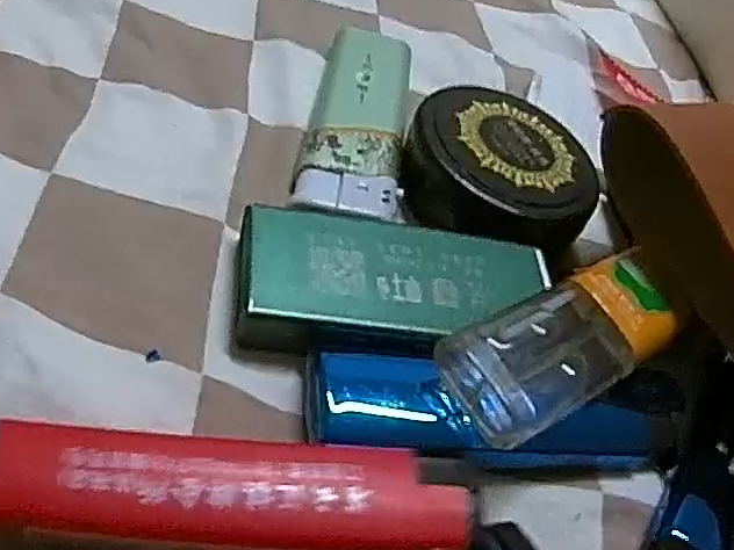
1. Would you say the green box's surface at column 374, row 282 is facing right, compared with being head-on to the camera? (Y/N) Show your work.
Normal (right, down, forward): (0.25, -0.60, -0.76)
Result: Y
